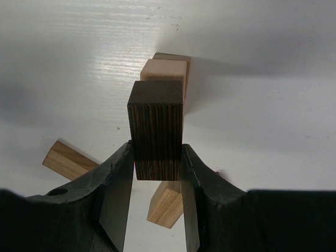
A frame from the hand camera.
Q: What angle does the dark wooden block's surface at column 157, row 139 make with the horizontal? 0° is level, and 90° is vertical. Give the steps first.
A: Normal (right, down, forward): x=-0.06, y=0.56, z=-0.82
Up: x=-0.11, y=0.54, z=-0.83
Result: 3°
